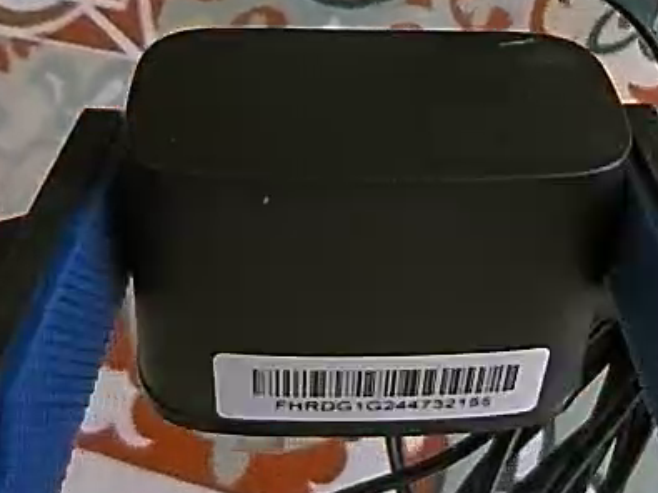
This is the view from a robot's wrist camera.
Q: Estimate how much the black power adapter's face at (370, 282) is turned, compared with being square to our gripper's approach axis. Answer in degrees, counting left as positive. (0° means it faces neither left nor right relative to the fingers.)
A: 0
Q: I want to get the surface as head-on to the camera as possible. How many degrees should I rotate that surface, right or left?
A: 0°
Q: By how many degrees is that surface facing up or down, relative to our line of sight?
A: down by 33°
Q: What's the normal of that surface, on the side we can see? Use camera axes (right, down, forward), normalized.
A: x=-0.03, y=0.52, z=-0.85
